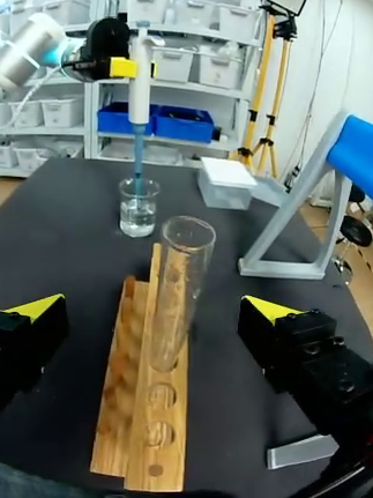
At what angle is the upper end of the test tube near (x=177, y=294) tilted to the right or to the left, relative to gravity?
left by 2 degrees
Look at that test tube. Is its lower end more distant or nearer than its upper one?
more distant
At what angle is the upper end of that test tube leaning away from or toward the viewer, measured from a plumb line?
toward by 1 degree
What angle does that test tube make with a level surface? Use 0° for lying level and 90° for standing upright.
88 degrees
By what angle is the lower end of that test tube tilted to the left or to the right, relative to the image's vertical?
left by 11 degrees
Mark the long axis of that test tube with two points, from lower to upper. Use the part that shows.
(x=161, y=371) and (x=190, y=216)
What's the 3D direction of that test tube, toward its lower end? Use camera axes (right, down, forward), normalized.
(-0.12, 0.74, 0.66)
